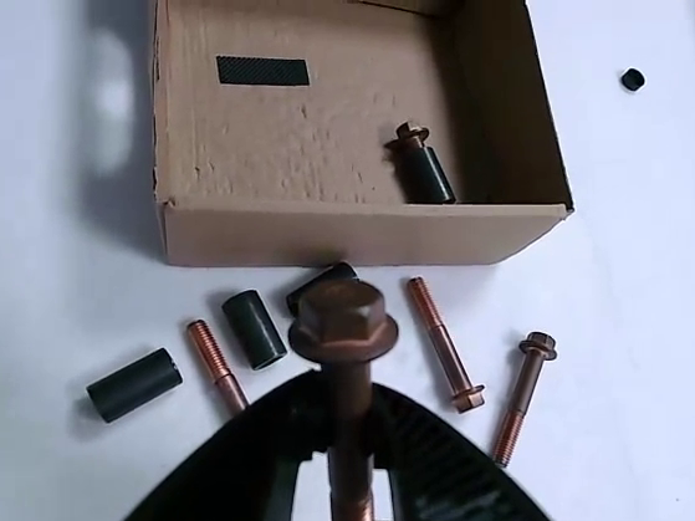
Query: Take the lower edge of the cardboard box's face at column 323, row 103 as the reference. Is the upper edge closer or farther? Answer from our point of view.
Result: farther
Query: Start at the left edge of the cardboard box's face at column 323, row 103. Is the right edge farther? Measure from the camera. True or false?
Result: true
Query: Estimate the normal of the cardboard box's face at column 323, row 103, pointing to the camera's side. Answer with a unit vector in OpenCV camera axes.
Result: x=0.25, y=-0.38, z=-0.89
